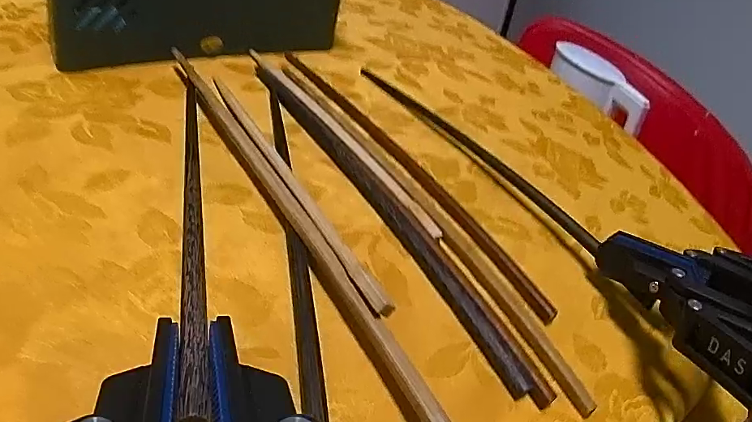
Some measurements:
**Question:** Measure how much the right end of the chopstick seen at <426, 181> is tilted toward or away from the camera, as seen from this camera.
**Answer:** 36 degrees toward

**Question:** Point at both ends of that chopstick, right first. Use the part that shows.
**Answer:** <552, 319> and <285, 54>

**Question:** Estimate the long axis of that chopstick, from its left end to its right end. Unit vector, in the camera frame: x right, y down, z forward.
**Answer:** [0.57, 0.63, -0.53]

